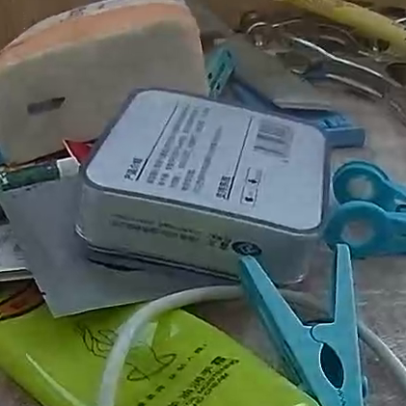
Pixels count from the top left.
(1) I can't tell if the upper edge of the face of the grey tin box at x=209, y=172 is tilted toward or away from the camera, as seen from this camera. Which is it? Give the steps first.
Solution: Normal (right, down, forward): (0.15, -0.79, -0.59)
Result: away
